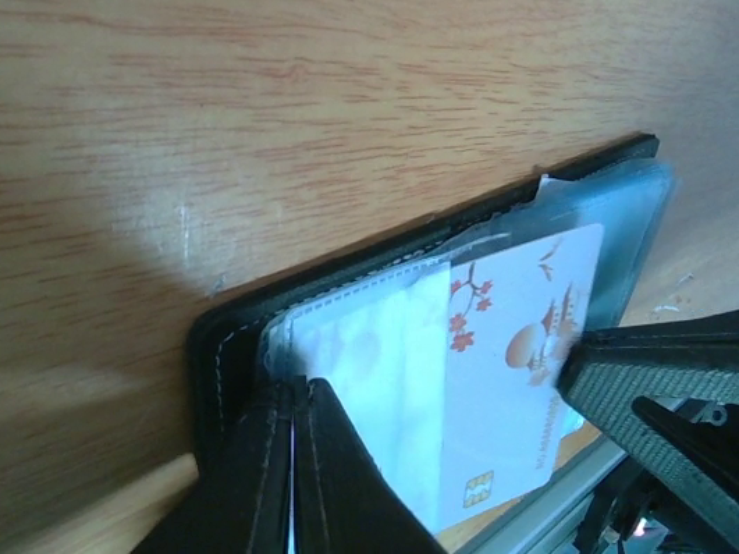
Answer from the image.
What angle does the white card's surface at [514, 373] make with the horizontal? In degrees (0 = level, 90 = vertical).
9°

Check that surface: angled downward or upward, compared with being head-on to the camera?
downward

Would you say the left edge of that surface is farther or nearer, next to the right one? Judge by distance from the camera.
nearer

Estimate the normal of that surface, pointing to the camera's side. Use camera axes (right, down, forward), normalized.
x=0.58, y=0.43, z=-0.69

